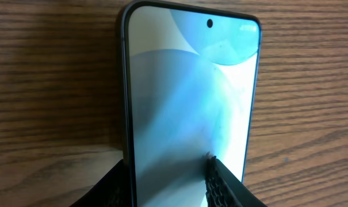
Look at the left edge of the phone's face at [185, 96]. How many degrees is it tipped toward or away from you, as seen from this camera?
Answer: 25° toward me.
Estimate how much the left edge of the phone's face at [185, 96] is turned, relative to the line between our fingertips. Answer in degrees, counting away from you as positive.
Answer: -18
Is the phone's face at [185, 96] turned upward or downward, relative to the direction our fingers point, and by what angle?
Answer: 15° upward.
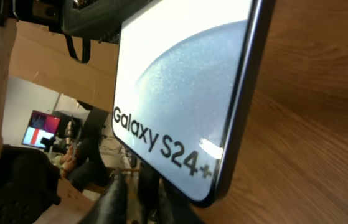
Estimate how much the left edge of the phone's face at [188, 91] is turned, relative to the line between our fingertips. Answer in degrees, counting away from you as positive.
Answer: 53
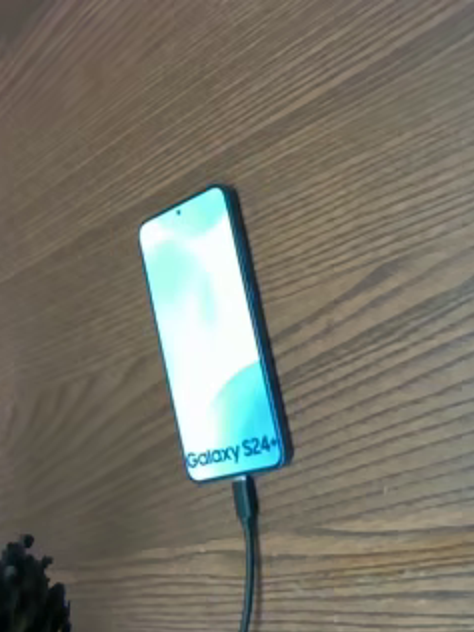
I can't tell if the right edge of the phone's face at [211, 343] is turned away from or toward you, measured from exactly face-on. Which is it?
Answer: Toward me.
